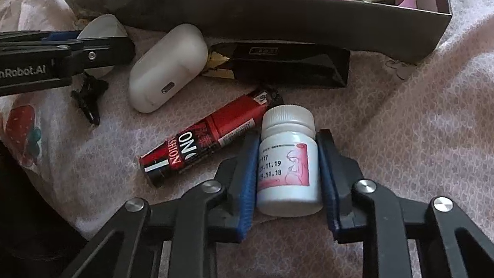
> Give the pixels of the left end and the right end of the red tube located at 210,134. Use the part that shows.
144,174 and 276,92
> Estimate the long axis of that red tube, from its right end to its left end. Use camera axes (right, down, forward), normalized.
[-0.82, 0.55, -0.12]
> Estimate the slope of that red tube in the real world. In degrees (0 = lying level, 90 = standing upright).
8°
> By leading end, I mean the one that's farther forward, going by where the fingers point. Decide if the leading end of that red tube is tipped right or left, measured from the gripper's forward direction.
right
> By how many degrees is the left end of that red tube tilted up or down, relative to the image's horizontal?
down by 32°
